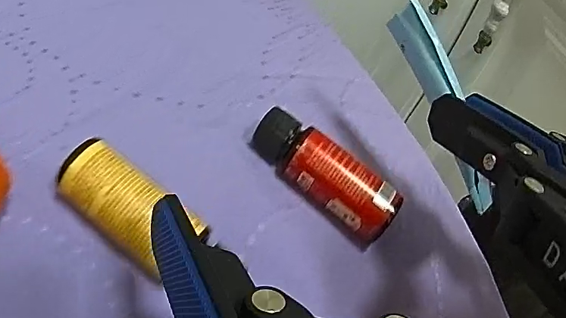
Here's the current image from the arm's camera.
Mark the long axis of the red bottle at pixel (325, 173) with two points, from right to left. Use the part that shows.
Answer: (388, 226) and (260, 122)
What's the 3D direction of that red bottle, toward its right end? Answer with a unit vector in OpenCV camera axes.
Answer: [0.77, 0.60, -0.21]
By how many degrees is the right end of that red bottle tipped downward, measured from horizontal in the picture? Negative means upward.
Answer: 39
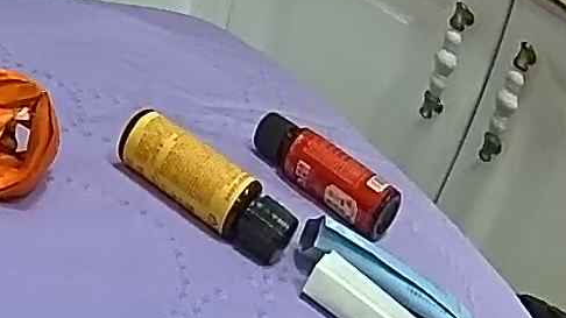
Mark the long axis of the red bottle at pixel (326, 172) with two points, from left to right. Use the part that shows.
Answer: (258, 126) and (391, 221)
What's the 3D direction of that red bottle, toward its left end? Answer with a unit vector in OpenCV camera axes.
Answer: [-0.76, -0.48, 0.44]
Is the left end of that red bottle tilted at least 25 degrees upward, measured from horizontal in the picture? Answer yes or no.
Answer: Yes.
